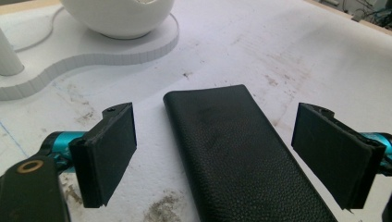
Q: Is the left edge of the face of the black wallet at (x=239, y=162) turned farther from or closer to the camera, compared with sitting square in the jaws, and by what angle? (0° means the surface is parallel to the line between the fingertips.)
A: 9 deg closer
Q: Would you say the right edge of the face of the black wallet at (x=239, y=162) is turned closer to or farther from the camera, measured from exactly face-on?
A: farther
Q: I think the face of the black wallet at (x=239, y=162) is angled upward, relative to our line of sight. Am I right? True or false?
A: true
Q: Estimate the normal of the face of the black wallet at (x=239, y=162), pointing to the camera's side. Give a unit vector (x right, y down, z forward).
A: [0.15, -0.65, -0.74]
